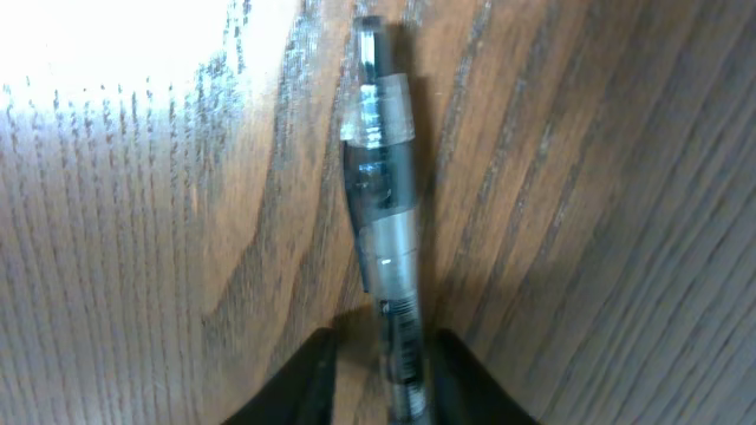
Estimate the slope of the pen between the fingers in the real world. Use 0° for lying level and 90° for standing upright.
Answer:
3°
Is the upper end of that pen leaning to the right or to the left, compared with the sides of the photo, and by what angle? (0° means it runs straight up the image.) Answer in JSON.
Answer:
{"direction": "left", "degrees": 5}
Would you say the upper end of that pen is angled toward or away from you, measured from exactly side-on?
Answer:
toward
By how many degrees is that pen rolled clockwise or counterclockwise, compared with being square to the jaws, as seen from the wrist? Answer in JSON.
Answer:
{"direction": "CCW", "degrees": 6}
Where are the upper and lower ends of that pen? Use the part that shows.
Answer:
[367, 16] and [406, 424]
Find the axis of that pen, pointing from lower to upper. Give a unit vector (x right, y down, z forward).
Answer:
[-0.10, -0.93, -0.34]
